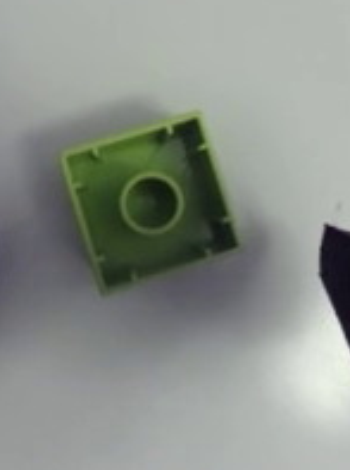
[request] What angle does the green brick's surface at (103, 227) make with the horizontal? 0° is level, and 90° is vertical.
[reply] 4 deg
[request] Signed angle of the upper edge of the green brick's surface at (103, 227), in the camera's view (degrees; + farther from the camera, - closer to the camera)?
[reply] 0
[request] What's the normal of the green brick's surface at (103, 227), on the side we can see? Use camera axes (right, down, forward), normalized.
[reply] (0.12, 0.01, -0.99)
